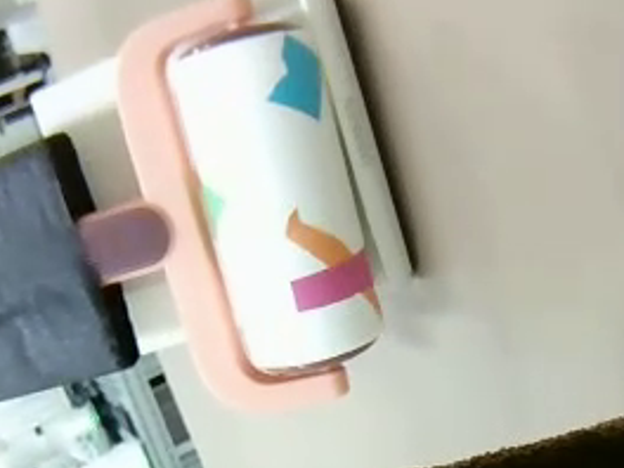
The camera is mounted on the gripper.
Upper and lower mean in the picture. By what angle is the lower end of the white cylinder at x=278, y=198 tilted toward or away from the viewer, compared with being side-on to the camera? 1 deg away from the viewer
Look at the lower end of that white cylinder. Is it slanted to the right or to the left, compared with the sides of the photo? to the right
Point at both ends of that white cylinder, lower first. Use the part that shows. x=320, y=366 and x=239, y=31
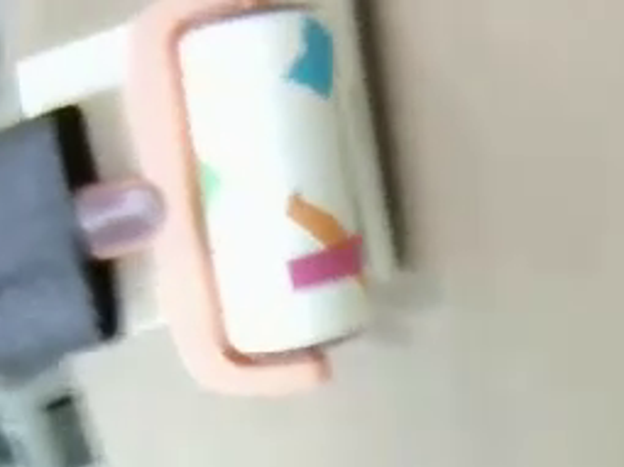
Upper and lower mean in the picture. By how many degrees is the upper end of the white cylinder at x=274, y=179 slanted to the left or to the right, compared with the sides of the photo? 9 deg to the left
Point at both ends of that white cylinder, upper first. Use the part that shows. x=251, y=12 and x=304, y=347
